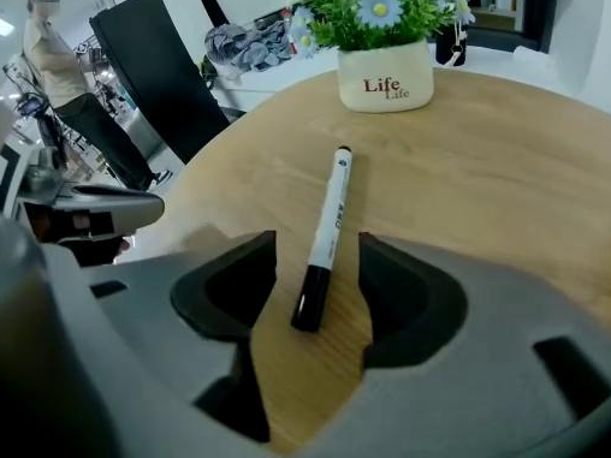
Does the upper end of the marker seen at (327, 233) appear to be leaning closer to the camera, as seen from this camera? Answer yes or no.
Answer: no
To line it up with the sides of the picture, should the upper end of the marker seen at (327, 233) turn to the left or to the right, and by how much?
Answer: turn it left by 13°
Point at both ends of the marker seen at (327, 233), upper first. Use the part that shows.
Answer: (345, 146) and (303, 330)
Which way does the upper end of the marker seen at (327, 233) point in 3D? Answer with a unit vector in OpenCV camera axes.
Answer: x=0.27, y=-0.92, z=0.30
